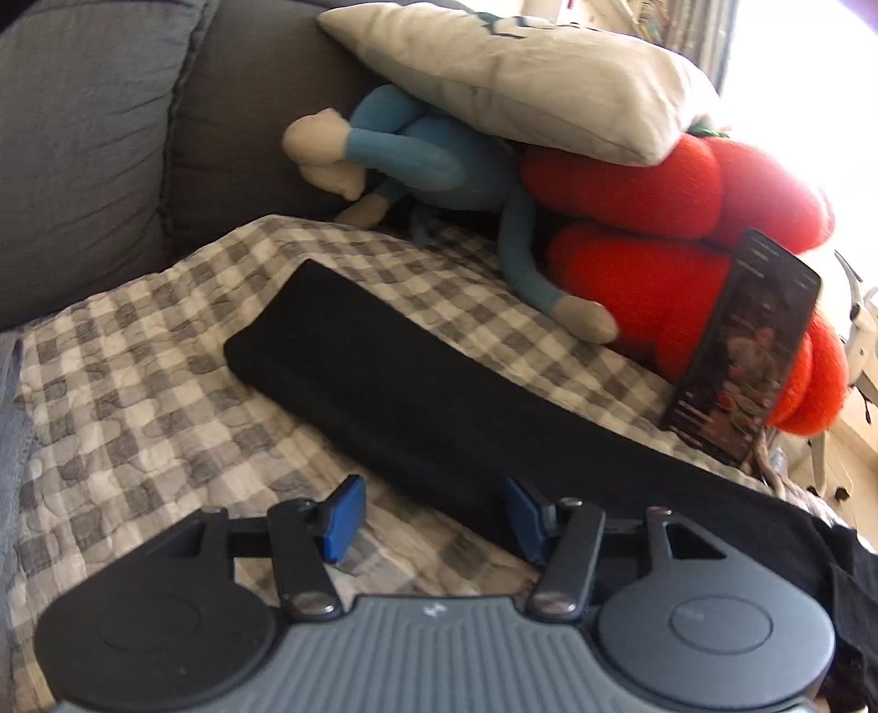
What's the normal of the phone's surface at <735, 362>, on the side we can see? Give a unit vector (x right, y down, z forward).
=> x=-0.38, y=0.07, z=-0.92
